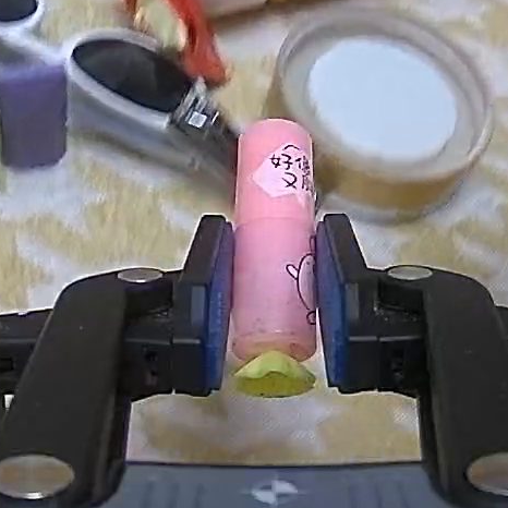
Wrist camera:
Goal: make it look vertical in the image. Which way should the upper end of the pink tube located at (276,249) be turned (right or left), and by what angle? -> 0 degrees.
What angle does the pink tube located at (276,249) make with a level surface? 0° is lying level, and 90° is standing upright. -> 2 degrees.
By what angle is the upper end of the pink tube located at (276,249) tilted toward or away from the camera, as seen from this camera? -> Away by 33 degrees.
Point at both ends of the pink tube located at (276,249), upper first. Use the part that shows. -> (275,119) and (276,378)
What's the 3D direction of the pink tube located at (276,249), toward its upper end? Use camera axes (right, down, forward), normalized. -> [0.01, -0.85, 0.53]
